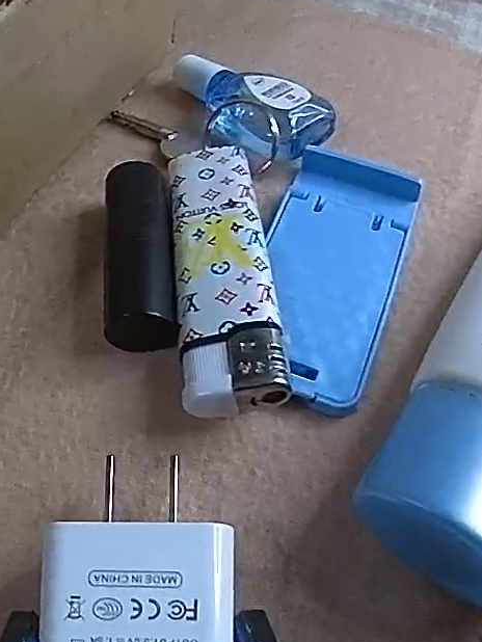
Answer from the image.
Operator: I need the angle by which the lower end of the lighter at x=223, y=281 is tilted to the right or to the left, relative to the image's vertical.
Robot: Right by 6°.
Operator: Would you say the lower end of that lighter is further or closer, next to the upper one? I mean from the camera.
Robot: Closer.
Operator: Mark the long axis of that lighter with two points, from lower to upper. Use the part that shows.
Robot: x=235, y=416 and x=208, y=146
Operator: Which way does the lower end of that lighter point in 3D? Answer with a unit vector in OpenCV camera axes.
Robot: [0.08, 0.79, -0.60]
